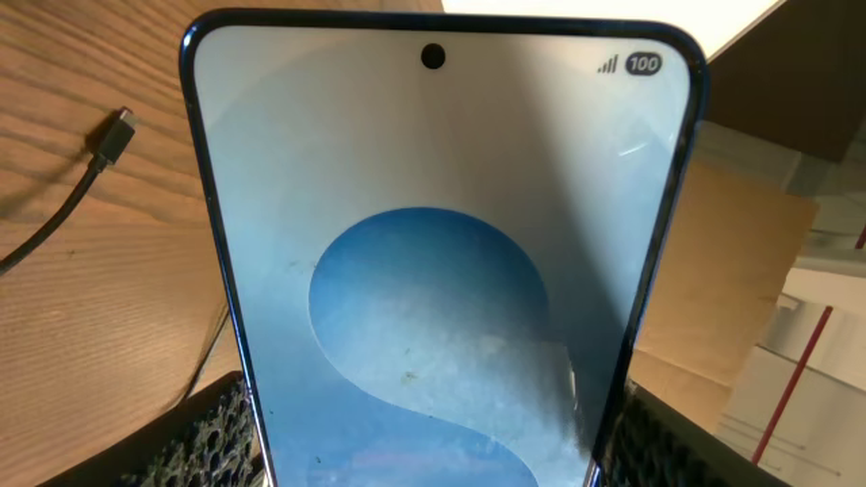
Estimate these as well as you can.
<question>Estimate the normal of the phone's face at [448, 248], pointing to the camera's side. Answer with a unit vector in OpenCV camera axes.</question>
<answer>(-0.05, 0.38, -0.92)</answer>
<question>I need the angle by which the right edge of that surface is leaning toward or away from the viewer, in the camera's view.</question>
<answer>1 degree toward the viewer</answer>
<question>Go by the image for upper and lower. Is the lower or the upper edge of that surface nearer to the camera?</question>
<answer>The upper edge</answer>
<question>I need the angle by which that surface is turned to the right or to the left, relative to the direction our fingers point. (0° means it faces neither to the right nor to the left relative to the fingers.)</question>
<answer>2 degrees to the left</answer>
